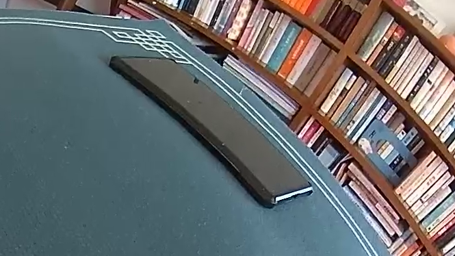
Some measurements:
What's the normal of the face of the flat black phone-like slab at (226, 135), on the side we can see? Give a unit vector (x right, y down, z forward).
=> (0.50, -0.78, -0.39)
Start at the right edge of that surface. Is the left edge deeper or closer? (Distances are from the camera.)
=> closer
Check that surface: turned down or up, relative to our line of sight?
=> up
